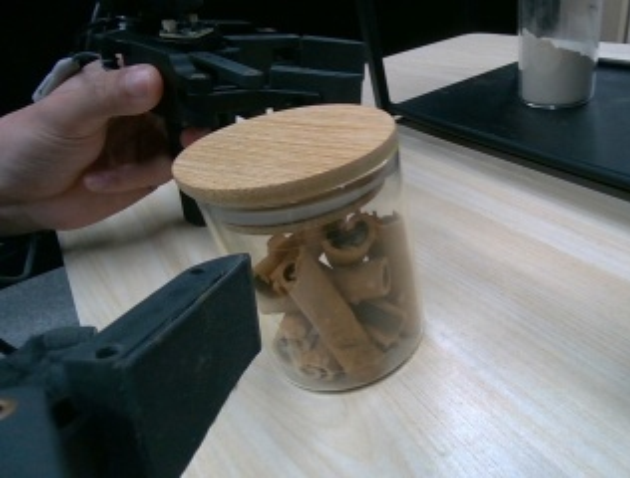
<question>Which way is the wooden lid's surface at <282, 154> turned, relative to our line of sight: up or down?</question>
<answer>up</answer>
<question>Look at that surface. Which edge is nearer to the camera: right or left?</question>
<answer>right</answer>
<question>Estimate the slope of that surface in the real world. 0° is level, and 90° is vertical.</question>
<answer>1 deg</answer>
